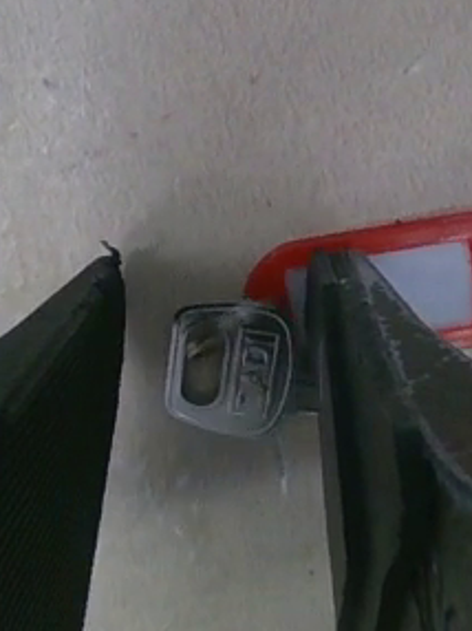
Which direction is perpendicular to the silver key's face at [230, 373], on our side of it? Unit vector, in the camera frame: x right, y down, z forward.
[-0.06, 0.35, -0.94]
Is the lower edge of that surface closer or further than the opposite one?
further
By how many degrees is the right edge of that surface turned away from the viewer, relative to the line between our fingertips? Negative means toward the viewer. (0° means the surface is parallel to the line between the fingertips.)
-1
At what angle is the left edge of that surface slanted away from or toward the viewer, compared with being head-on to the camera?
4° away
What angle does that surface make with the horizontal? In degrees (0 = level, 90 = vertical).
2°
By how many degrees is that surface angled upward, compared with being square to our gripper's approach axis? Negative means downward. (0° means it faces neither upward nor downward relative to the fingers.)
40
